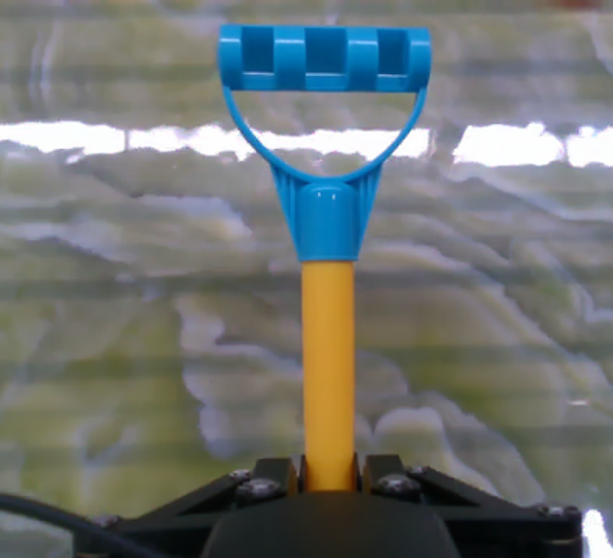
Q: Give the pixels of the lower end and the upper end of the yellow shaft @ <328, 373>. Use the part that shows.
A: <330, 489> and <327, 262>
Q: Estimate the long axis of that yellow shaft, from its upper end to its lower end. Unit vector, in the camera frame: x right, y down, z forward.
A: (0.01, 1.00, -0.05)
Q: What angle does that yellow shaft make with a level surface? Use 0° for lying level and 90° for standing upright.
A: 13°
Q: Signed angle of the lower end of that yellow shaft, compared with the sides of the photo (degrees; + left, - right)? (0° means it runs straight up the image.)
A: -1
